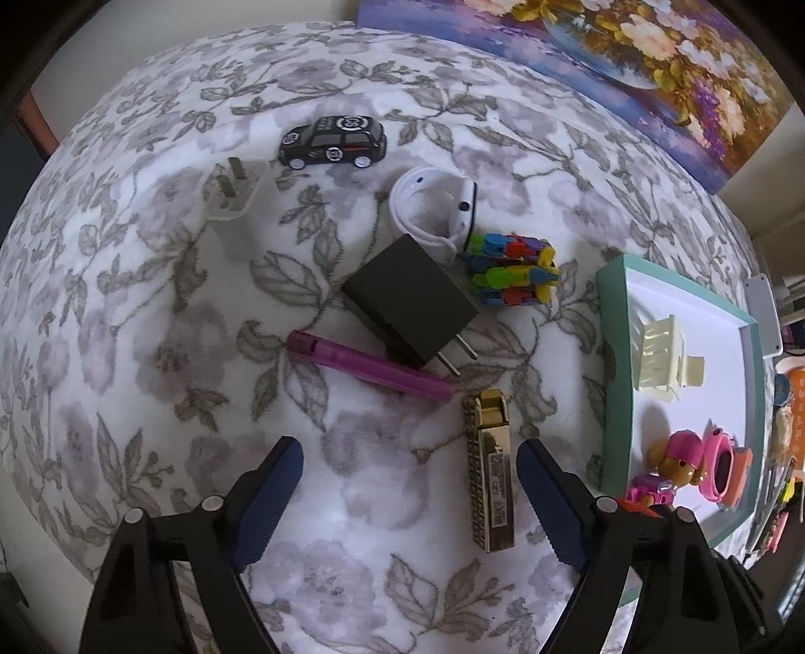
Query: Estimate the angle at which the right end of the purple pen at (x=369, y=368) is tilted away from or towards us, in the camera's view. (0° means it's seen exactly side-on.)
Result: away from us by 2 degrees
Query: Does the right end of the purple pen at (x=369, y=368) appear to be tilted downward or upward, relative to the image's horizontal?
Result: downward
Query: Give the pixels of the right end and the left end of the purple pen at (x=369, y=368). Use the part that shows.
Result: (x=453, y=396) and (x=287, y=339)
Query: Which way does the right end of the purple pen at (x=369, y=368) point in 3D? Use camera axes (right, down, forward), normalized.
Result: [0.94, 0.33, 0.08]
